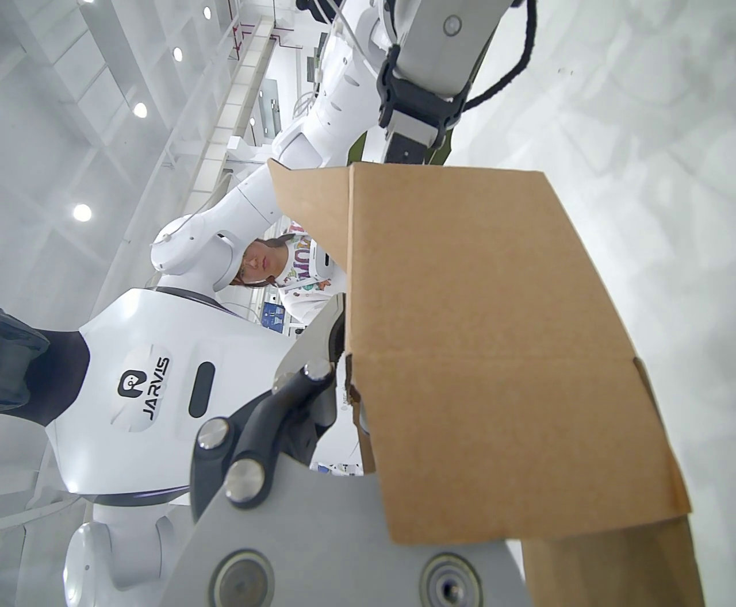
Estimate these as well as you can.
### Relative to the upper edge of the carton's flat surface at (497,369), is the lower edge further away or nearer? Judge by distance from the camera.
nearer

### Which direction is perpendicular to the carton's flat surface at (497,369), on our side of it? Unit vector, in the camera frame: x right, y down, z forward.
(0.04, -0.48, -0.88)

